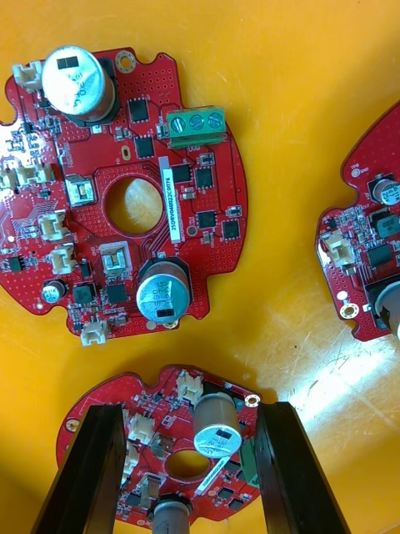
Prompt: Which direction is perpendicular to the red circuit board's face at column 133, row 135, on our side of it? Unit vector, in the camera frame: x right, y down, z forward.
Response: (0.07, 0.29, -0.95)

